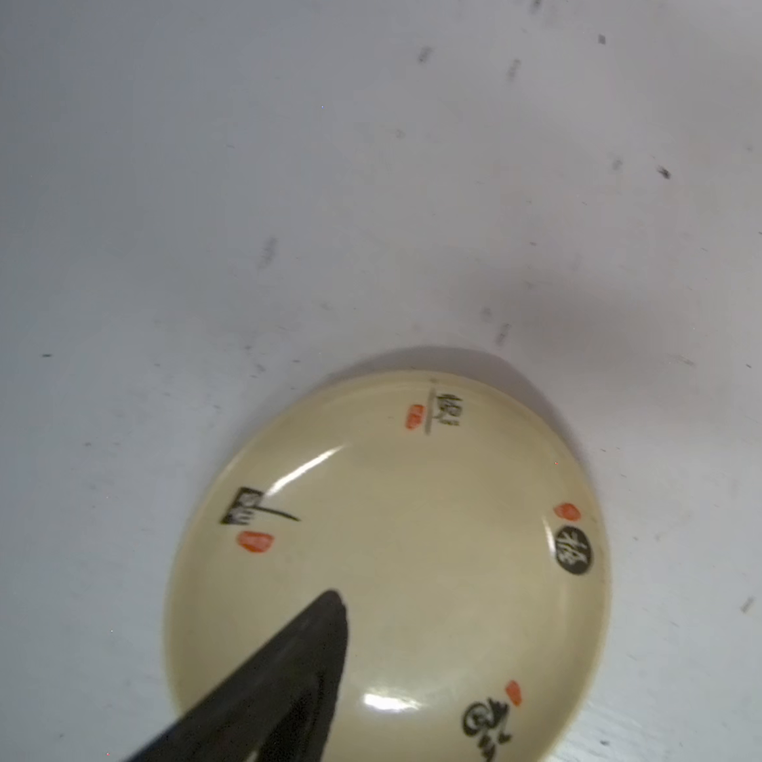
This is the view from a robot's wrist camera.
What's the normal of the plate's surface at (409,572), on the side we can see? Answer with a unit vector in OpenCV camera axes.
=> x=-0.20, y=-0.07, z=-0.98
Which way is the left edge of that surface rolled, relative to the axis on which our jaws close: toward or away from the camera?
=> toward
